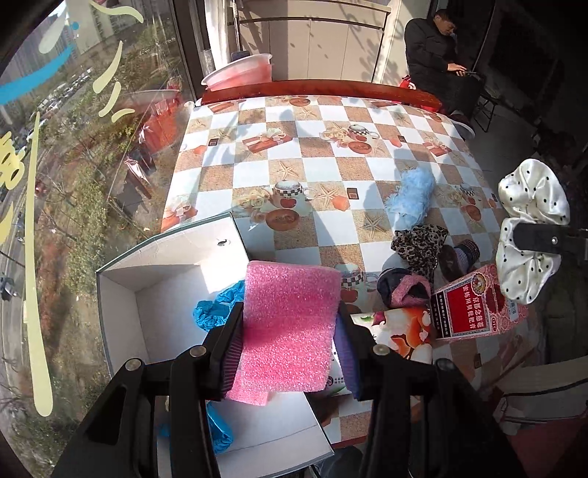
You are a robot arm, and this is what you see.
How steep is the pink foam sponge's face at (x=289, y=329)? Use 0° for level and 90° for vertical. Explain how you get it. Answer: Normal (right, down, forward): [0.15, -0.06, -0.99]
Up: [0.03, -0.44, -0.90]
Result: 23 deg
